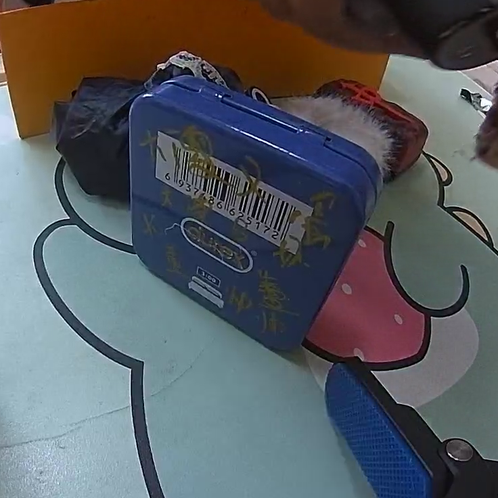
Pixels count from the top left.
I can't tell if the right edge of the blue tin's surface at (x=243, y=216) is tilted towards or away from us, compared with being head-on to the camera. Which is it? Towards.
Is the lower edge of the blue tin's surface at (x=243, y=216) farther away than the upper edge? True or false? True.
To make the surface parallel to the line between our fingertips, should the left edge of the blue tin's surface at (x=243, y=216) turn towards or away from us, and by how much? Turn it 40 deg towards us.
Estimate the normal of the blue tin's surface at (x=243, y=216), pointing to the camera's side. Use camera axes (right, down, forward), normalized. x=-0.48, y=0.55, z=-0.68
